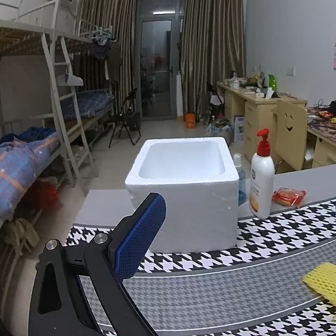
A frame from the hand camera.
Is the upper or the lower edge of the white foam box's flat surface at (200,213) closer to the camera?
upper

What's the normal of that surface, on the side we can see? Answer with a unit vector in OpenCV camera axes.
[-0.11, 0.48, -0.87]

